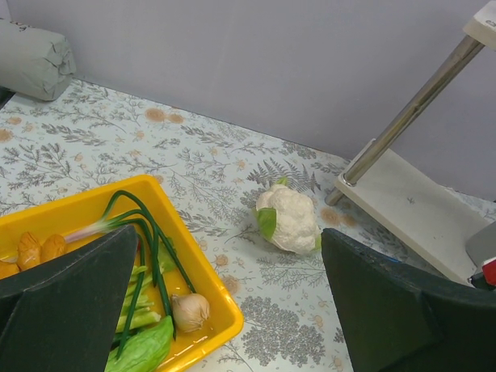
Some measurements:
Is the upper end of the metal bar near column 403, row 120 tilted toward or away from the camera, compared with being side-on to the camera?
Toward.

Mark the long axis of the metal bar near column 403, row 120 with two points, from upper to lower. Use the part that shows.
column 476, row 40 and column 346, row 182

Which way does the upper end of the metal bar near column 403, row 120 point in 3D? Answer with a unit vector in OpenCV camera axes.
x=0.33, y=-0.60, z=-0.73

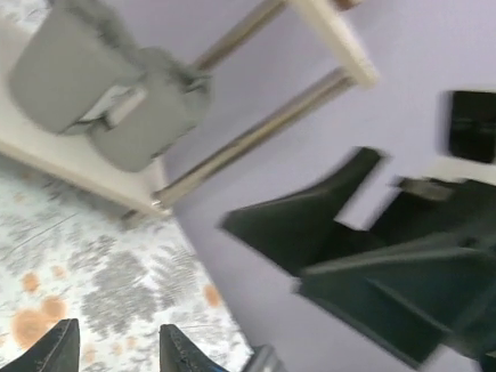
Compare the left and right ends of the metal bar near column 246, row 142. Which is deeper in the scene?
Left.

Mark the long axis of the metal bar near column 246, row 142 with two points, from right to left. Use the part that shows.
column 349, row 73 and column 158, row 201

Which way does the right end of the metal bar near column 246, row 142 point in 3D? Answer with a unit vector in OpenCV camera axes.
x=0.80, y=-0.47, z=-0.37

